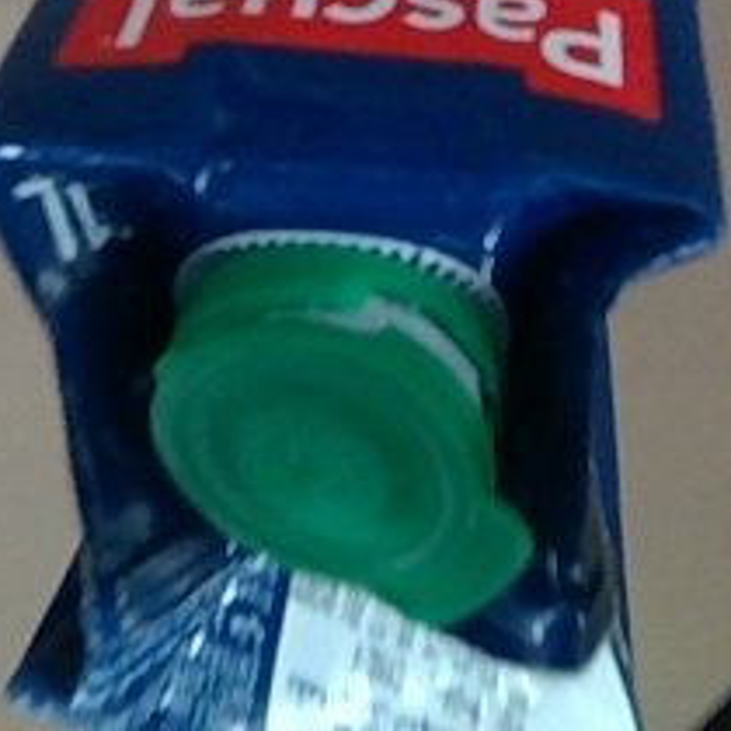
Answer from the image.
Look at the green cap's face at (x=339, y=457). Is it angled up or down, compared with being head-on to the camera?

down

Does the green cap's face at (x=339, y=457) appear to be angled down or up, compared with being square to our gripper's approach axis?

down

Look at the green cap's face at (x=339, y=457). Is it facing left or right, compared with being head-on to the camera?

left

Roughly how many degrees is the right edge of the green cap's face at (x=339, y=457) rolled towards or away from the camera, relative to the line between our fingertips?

10° towards

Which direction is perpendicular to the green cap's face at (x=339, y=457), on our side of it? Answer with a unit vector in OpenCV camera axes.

[-0.20, 0.64, -0.74]

